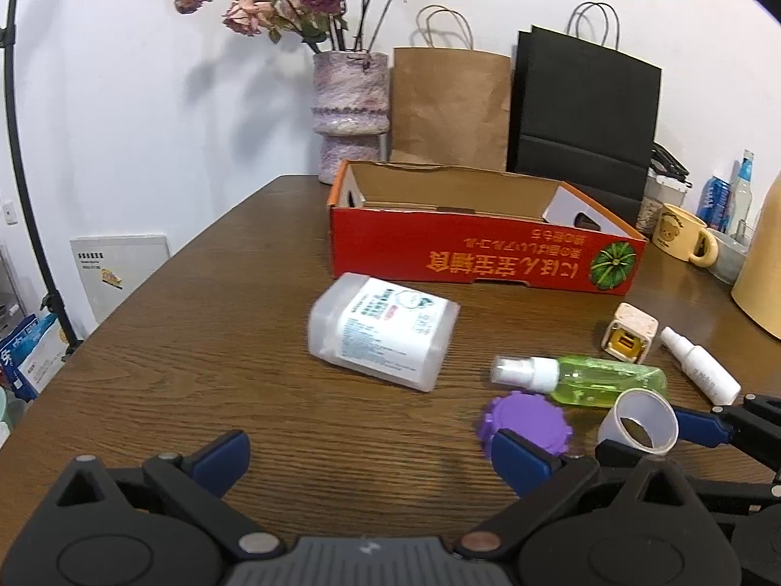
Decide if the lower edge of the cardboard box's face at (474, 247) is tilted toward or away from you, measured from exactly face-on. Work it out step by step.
Normal (right, down, forward): x=0.05, y=0.56, z=-0.83
Result: Away
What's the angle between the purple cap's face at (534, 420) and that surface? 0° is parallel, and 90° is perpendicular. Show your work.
Normal (right, down, forward): x=0.02, y=-0.82, z=-0.57
Other normal: x=0.05, y=0.56, z=-0.83
Result: 89°
